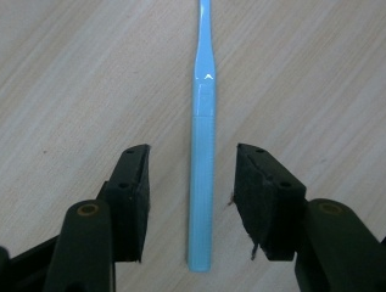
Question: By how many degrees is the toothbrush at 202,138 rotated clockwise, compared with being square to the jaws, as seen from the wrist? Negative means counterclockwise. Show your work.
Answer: Ends: upper 205,0; lower 200,272
Axis, lower to upper (right, down, forward): [0.02, -1.00, -0.01]
Fingers: [-0.08, -0.30, 0.95]
Result: 1

